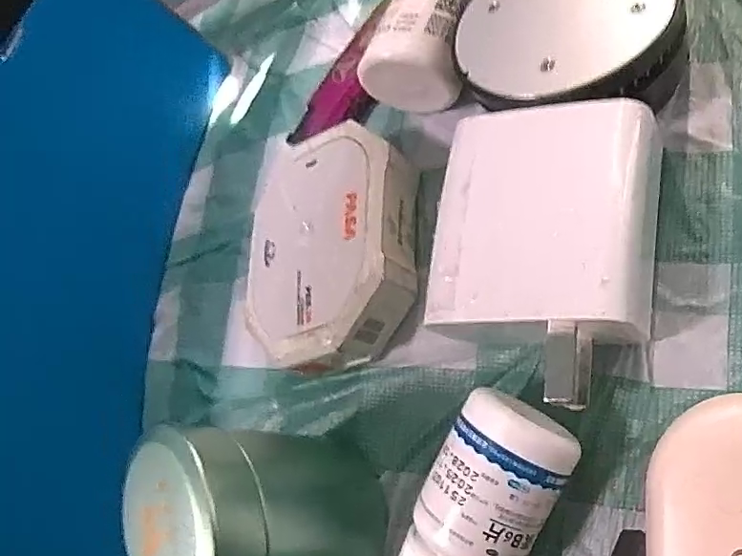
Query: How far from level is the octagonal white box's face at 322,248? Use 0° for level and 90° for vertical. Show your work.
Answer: Normal (right, down, forward): x=-0.58, y=-0.28, z=-0.76
Up: x=-0.60, y=-0.28, z=-0.75
Result: 1°
